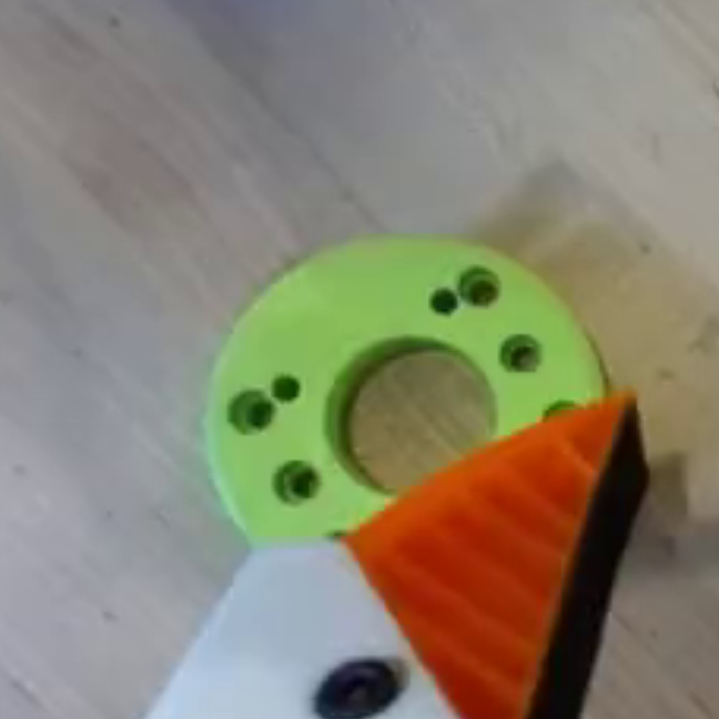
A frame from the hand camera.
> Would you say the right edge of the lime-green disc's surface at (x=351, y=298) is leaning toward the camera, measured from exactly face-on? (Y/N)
Y
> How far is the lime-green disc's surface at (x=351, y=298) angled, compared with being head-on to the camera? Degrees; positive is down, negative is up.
-11
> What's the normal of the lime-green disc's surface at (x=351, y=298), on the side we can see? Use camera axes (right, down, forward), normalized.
[-0.19, -0.14, -0.97]
